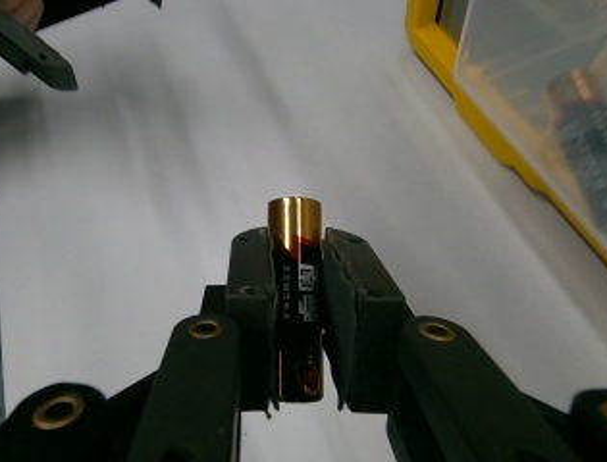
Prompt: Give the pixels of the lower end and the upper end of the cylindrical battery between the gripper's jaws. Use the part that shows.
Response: (301, 401) and (295, 196)

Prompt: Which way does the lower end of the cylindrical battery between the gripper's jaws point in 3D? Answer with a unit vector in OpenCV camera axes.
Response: (0.03, 0.95, -0.30)

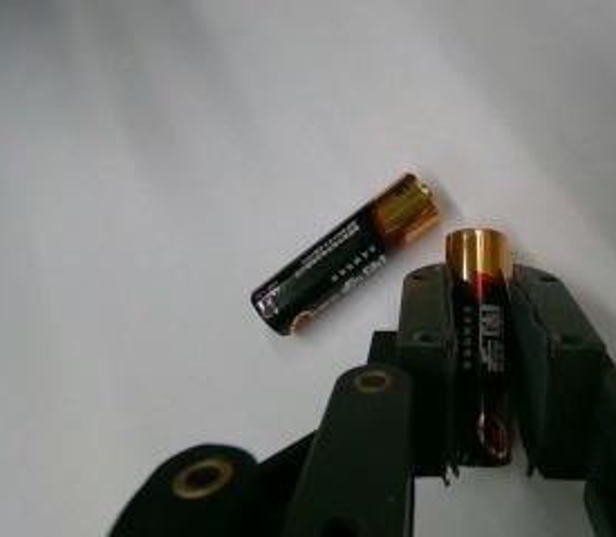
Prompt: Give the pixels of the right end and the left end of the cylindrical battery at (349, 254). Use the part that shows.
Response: (430, 192) and (263, 319)

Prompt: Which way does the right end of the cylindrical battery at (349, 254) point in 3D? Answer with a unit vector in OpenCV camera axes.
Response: (0.78, -0.61, -0.17)

